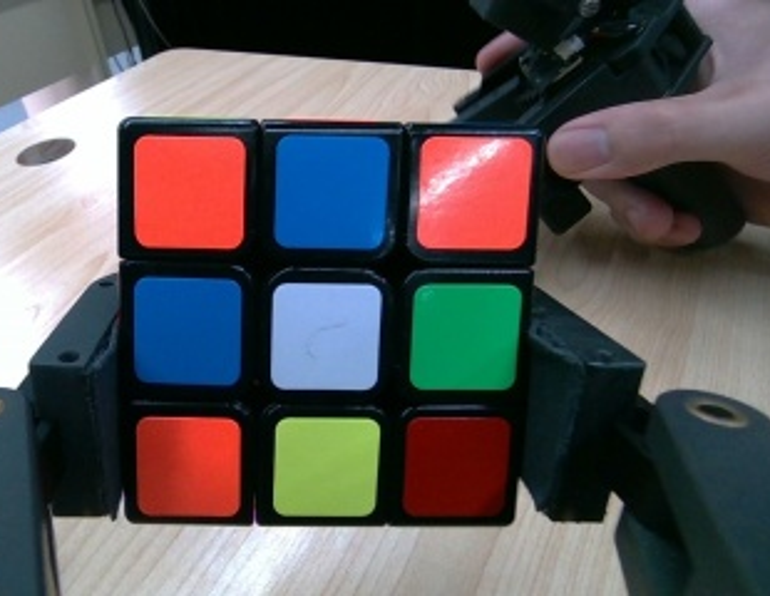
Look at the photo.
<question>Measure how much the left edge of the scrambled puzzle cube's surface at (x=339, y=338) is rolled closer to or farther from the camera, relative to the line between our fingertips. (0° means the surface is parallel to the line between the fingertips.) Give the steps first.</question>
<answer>Normal (right, down, forward): x=0.23, y=0.08, z=-0.97
Line between the fingertips: x=0.97, y=0.00, z=0.24
Result: 1 degree farther</answer>
